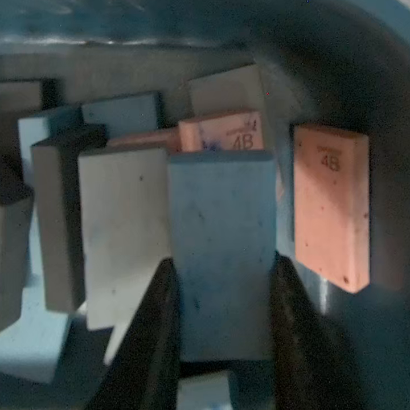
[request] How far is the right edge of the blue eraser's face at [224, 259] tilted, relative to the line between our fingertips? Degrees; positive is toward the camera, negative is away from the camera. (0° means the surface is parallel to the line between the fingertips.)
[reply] -1
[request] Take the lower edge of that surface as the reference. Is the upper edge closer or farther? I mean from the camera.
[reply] closer
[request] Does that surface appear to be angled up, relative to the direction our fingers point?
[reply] yep
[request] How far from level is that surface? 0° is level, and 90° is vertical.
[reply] 2 degrees
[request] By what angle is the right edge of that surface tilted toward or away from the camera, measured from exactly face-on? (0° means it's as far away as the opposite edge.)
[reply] 0 degrees
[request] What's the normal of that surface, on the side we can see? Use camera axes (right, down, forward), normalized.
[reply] (-0.05, 0.41, -0.91)
